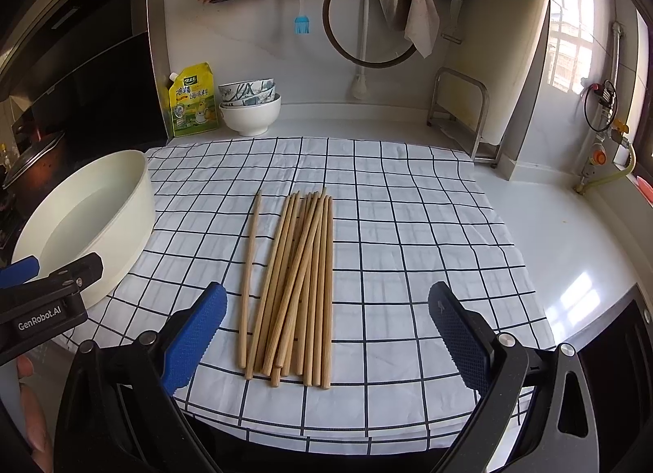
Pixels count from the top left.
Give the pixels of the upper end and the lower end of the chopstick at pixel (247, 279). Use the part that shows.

(259, 190) and (241, 368)

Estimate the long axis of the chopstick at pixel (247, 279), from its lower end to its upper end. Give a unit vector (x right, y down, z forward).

(-0.10, -0.73, 0.67)

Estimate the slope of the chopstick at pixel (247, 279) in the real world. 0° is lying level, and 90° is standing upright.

1°.

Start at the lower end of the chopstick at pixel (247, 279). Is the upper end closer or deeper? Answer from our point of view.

Deeper.

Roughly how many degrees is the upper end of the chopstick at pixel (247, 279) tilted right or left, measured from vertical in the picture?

Right by 6°.

